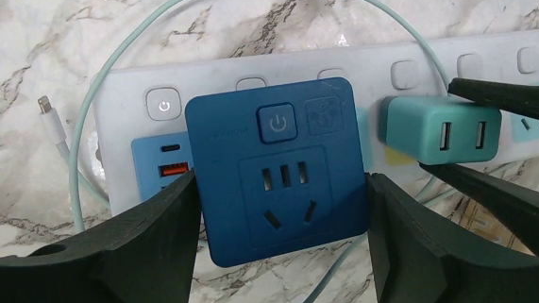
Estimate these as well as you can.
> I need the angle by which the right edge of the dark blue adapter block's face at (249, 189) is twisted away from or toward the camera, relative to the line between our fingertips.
13° away
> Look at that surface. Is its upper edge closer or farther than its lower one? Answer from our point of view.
Closer
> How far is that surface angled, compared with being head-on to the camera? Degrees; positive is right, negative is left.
4
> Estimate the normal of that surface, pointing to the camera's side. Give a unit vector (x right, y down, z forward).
[0.13, 0.08, -0.99]
